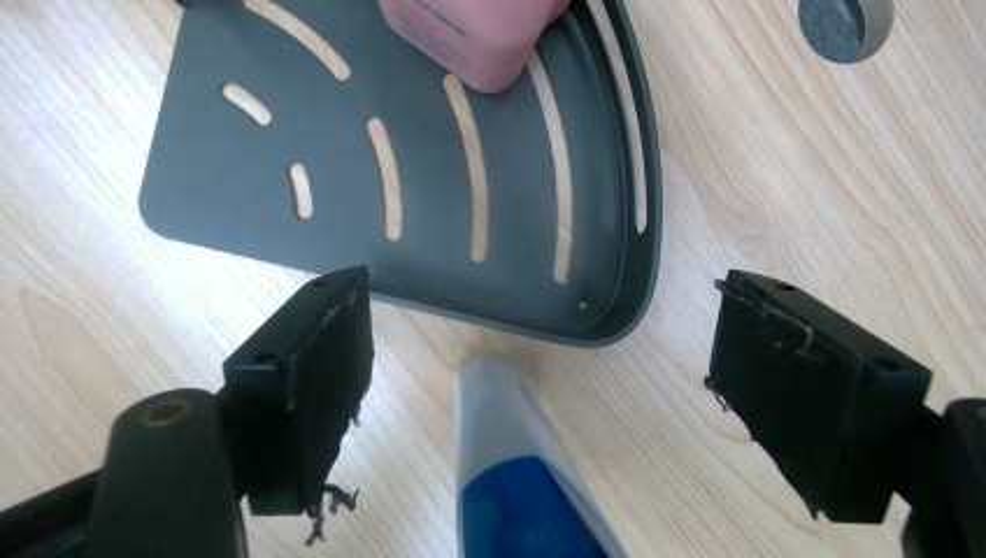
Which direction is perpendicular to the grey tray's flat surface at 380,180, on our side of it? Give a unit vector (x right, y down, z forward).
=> [0.08, 0.05, -1.00]
